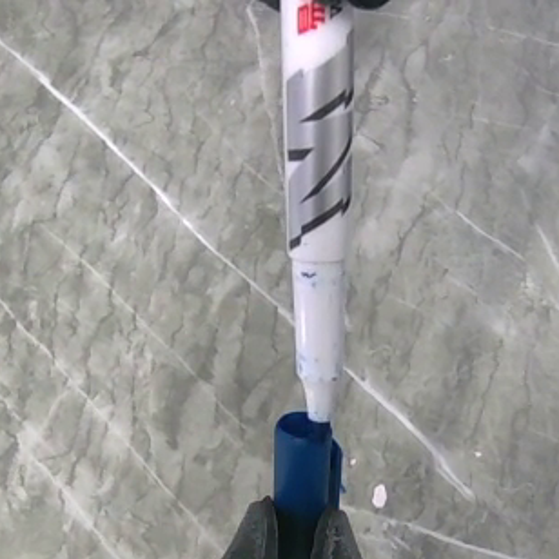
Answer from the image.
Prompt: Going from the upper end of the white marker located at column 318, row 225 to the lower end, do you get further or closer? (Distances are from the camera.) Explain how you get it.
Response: Ends: lower column 320, row 420; upper column 316, row 0
Axis, upper to lower (right, down, forward): [0.03, 0.94, 0.35]
Result: Further

